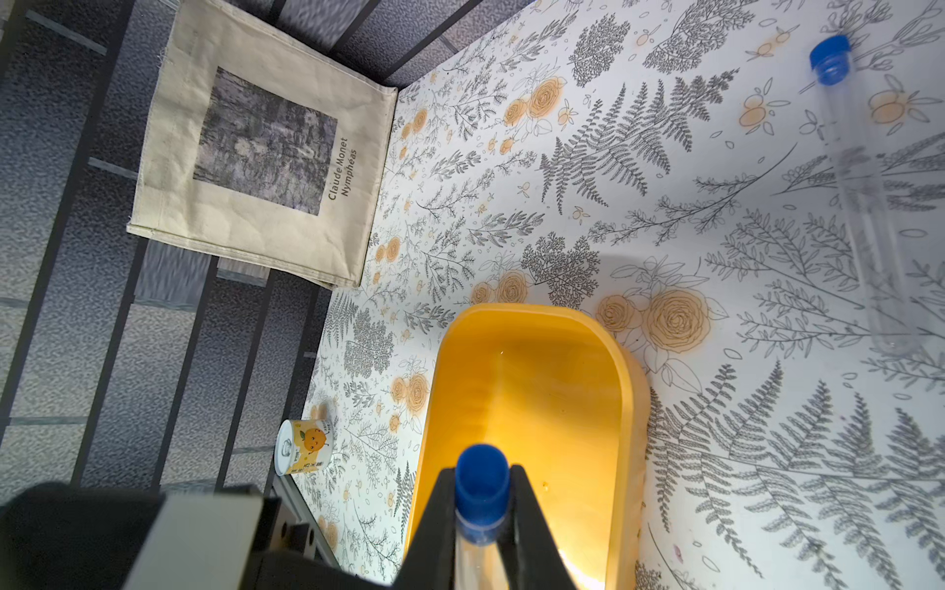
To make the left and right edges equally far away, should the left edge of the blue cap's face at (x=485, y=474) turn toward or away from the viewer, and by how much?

turn it toward the viewer by 6 degrees

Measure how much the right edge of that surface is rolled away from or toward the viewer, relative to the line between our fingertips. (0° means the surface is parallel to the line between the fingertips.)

toward the viewer by 8 degrees

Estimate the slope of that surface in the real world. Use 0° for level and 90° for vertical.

38 degrees

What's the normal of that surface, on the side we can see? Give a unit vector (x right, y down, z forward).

(-0.14, -0.49, -0.86)

